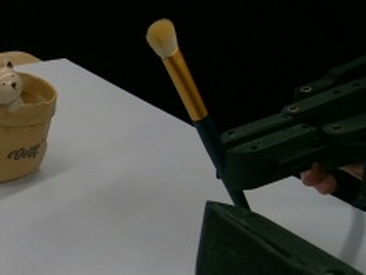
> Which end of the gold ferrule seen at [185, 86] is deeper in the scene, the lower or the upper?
lower
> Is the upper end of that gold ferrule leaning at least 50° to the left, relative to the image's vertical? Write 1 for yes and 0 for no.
0
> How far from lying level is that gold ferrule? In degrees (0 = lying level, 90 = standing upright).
43°
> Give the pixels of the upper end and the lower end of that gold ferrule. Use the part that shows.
[168, 54] and [201, 119]
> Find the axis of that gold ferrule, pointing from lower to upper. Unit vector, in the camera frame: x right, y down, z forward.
(-0.40, -0.75, -0.53)
